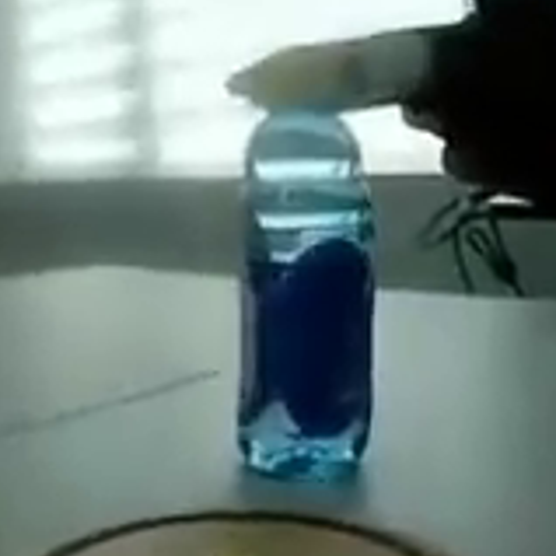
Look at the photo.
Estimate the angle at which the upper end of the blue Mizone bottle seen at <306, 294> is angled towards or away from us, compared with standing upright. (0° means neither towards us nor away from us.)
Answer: away by 7°
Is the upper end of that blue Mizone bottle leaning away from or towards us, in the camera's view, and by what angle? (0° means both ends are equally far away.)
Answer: towards by 2°
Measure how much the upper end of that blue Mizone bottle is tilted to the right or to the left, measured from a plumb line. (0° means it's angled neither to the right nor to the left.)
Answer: 0°
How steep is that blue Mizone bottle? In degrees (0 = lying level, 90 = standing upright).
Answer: 83°
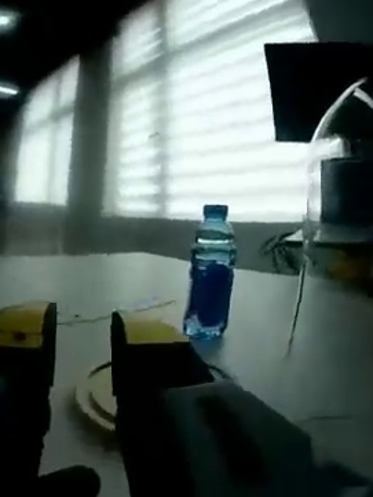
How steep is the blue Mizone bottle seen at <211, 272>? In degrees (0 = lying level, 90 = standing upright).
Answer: 87°
